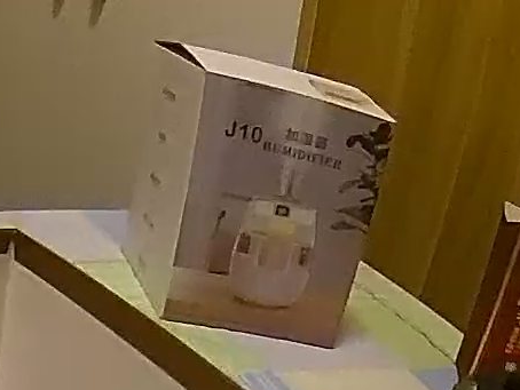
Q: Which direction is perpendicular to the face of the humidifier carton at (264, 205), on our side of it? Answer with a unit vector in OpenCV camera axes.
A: (0.34, 0.30, -0.89)
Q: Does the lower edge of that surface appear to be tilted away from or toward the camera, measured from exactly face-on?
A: away
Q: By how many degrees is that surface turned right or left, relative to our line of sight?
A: 21° right
